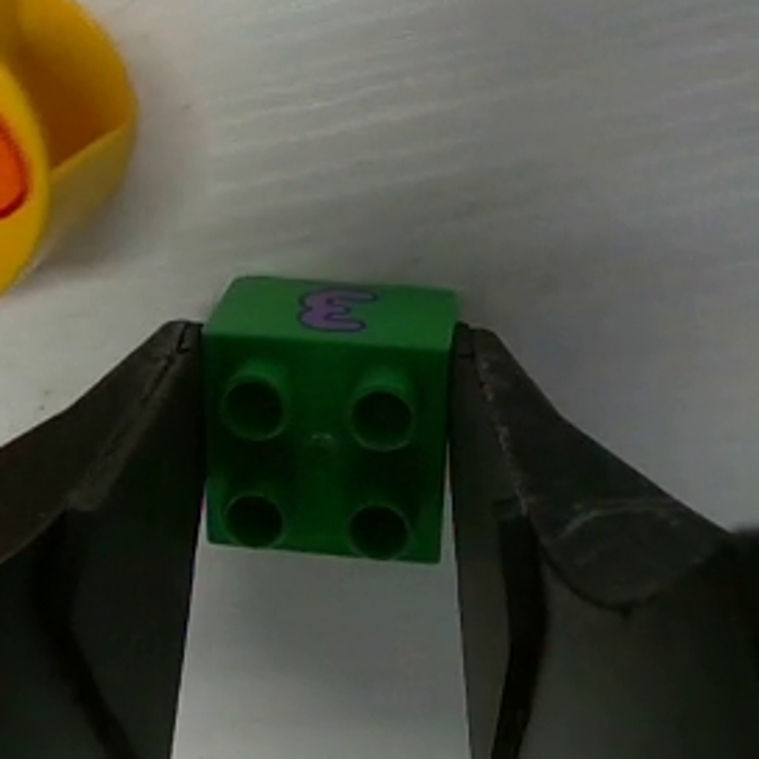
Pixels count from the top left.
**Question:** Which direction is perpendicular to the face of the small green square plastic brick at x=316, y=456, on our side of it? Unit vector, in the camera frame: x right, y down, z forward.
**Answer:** x=-0.11, y=0.38, z=-0.92

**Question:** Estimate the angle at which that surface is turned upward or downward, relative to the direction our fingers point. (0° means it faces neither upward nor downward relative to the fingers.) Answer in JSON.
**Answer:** {"direction": "up", "degrees": 36}

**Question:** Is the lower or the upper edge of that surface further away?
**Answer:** lower

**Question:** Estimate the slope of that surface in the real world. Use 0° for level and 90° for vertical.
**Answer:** 4°

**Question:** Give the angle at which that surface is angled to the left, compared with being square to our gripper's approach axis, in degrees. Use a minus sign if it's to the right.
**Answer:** 8

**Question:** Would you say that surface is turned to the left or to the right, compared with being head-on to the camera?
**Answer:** left

